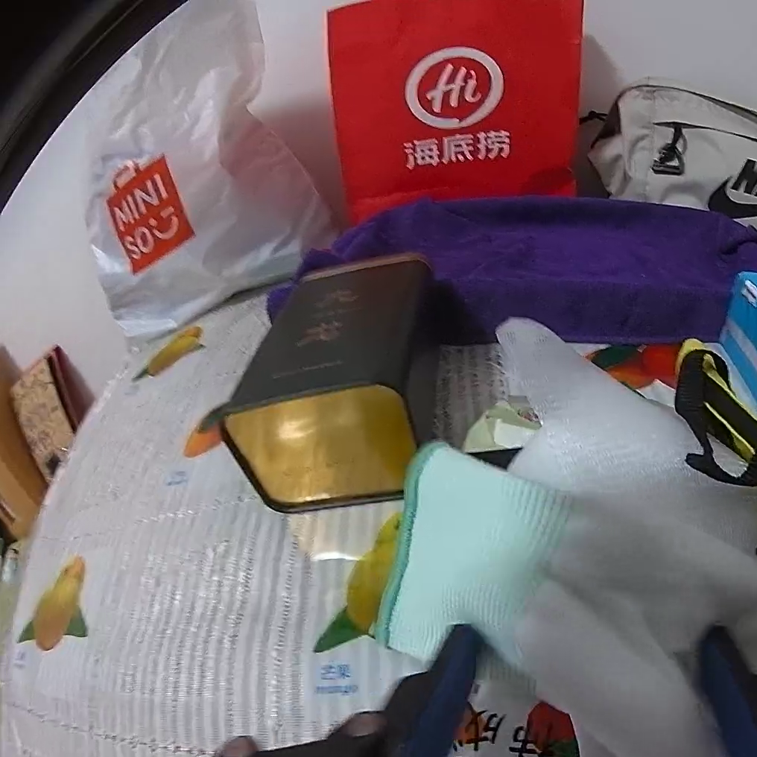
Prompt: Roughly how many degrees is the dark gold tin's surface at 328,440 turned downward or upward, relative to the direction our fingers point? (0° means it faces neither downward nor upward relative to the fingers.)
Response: Down by 40°.

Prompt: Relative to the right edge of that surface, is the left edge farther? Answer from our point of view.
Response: Yep.

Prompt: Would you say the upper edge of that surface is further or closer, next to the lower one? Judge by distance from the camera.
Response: Closer.

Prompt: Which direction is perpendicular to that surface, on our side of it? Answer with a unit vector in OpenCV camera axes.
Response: [-0.14, 0.60, -0.79]

